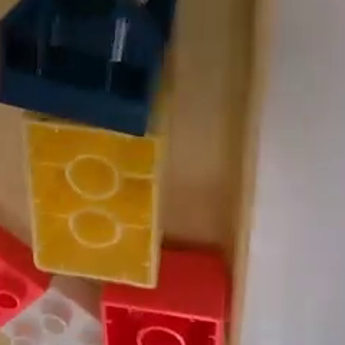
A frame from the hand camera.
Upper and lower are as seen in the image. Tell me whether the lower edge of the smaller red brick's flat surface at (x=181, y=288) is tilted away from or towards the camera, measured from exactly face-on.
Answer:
towards the camera
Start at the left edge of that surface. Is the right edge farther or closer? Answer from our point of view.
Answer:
farther
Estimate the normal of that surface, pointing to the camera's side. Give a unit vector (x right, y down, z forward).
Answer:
(0.11, -0.76, -0.64)
